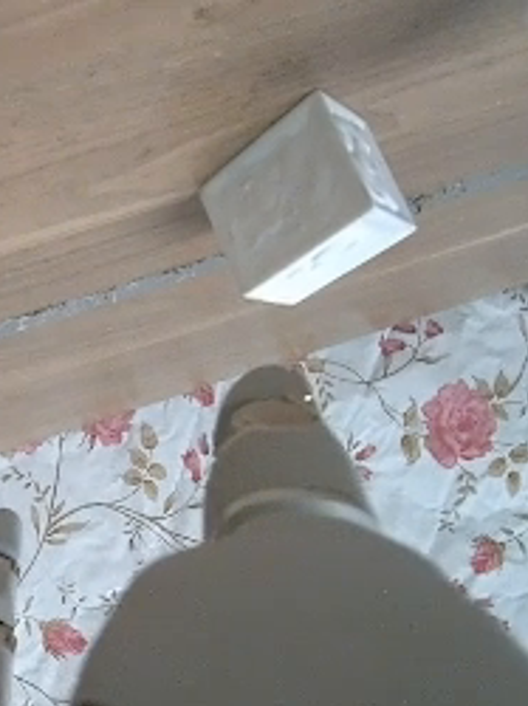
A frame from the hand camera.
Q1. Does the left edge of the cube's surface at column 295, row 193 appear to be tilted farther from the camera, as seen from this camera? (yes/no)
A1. yes

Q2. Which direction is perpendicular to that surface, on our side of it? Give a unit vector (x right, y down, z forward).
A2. x=-0.40, y=-0.07, z=-0.92

